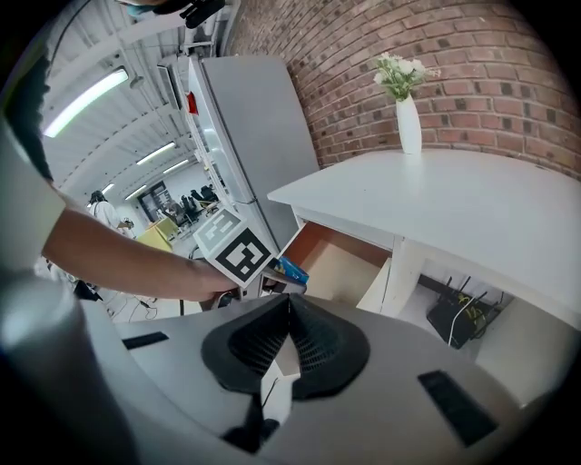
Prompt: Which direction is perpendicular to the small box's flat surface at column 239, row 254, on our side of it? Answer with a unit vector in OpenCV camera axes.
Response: [0.50, 0.15, -0.85]

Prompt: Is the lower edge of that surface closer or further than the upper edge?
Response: further

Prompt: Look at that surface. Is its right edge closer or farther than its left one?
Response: farther

